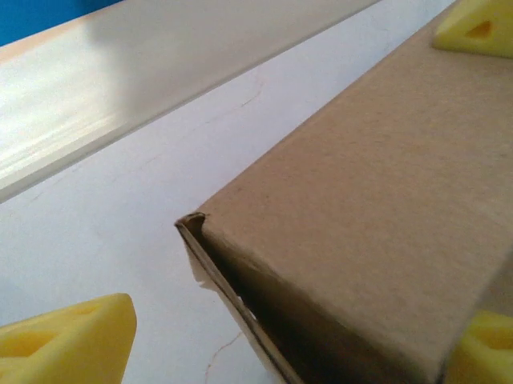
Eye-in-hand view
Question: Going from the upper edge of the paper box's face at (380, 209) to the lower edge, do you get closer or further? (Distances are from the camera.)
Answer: Closer.

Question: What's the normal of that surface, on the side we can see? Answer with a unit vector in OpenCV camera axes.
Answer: x=-0.29, y=-0.61, z=-0.74

